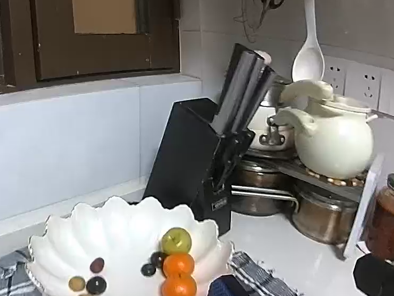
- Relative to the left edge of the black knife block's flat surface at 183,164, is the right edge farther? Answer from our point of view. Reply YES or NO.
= NO
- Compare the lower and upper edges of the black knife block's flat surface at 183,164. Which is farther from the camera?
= Lower
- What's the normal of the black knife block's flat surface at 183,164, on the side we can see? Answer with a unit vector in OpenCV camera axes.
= [-0.65, 0.17, -0.75]
